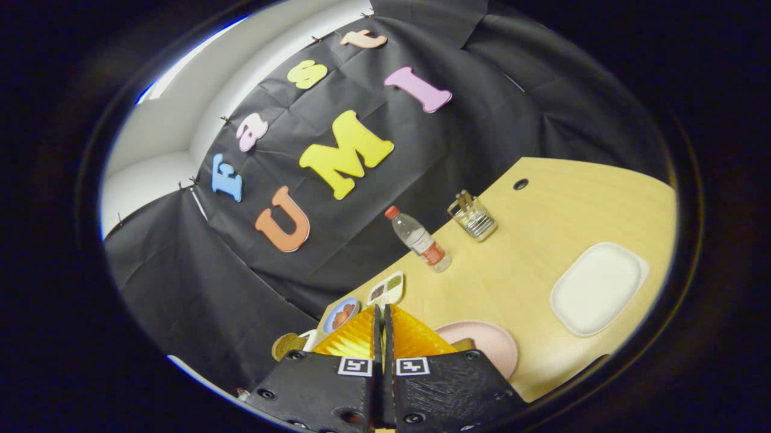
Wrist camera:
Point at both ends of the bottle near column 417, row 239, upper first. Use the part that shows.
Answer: column 388, row 209 and column 446, row 268
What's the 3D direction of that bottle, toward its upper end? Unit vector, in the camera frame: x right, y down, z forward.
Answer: x=-0.66, y=-0.75, z=-0.04
